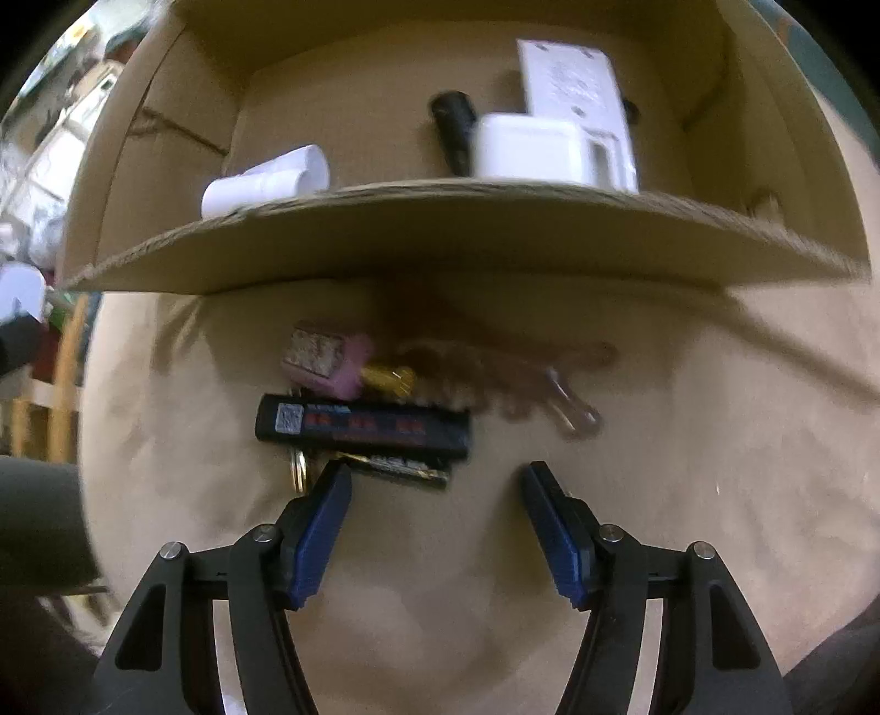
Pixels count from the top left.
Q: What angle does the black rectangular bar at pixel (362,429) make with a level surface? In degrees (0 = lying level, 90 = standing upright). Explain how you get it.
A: Ends: right (470,437); left (255,417)
Axis, left to right (right, down, forward): [1.00, 0.06, -0.05]
Up: [-0.13, -0.25, -0.96]
Result: 6 deg
